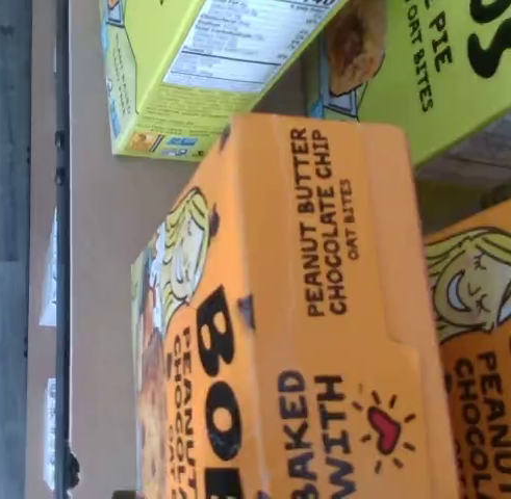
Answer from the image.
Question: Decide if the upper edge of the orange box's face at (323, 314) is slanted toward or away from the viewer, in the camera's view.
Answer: away

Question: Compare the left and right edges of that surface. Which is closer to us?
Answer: left

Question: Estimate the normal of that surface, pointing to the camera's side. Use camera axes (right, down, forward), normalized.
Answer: (0.33, -0.26, -0.91)

